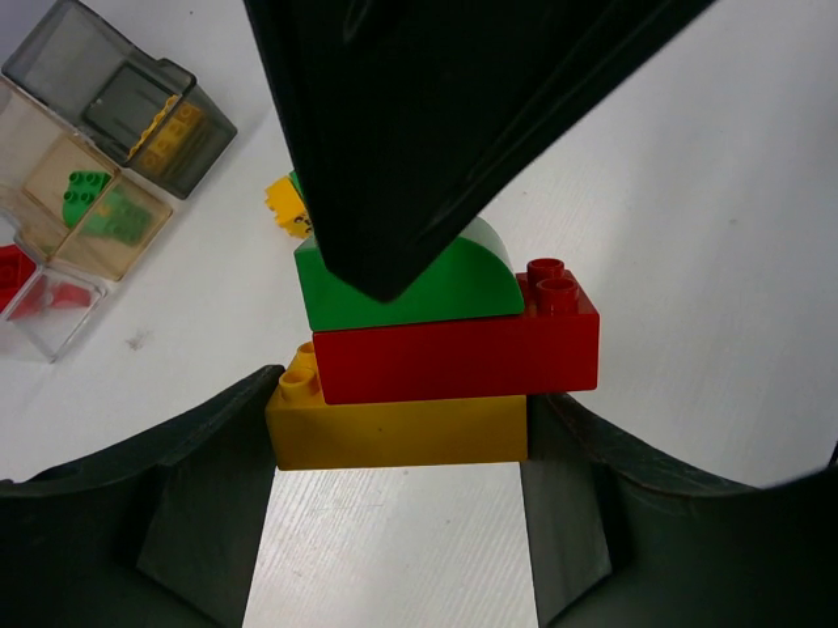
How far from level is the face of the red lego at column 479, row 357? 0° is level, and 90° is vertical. 37°
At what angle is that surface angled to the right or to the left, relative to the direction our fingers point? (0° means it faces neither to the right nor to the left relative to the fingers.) left by 2°
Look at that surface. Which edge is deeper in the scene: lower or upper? lower
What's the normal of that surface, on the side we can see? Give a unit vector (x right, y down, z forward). (-0.03, 0.38, -0.92)
